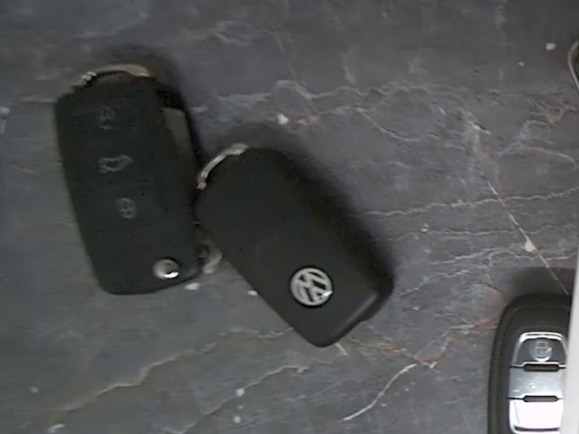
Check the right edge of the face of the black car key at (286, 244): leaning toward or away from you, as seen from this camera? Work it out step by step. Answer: Normal (right, down, forward): x=-0.51, y=0.10, z=-0.85
Result: Toward.
